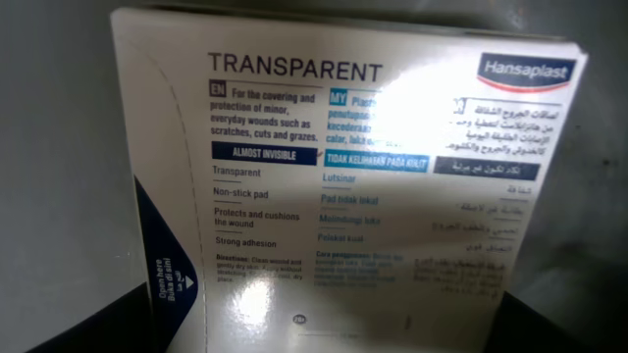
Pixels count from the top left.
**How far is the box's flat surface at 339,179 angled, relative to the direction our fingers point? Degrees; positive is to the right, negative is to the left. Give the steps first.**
Normal (right, down, forward): (-0.01, 0.32, -0.95)
Fingers: (0.01, -0.44, 0.90)
Result: 0

